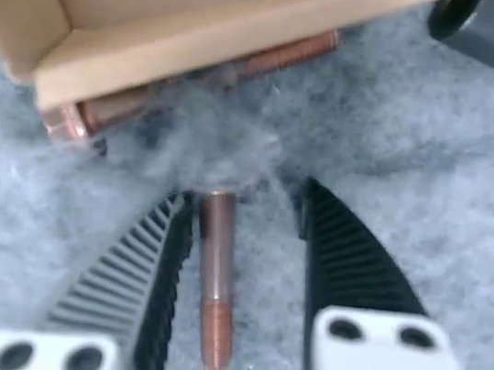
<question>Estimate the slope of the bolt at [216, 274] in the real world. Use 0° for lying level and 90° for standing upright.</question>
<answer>1 degree</answer>
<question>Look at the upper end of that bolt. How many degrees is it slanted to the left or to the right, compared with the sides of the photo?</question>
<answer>0 degrees</answer>
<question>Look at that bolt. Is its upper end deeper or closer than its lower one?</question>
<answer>closer</answer>
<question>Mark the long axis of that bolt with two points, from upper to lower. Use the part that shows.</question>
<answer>[216, 190] and [216, 369]</answer>
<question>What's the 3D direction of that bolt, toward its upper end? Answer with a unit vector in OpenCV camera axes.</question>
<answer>[0.02, -0.94, -0.33]</answer>
